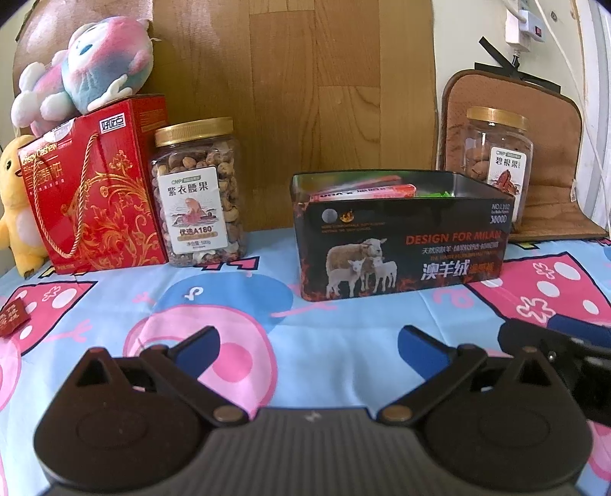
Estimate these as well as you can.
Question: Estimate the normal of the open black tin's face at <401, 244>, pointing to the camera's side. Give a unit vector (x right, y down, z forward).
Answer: [0.06, 0.41, -0.91]

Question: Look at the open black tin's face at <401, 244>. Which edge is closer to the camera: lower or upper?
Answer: Upper

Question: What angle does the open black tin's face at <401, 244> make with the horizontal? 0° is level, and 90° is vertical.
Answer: 86°

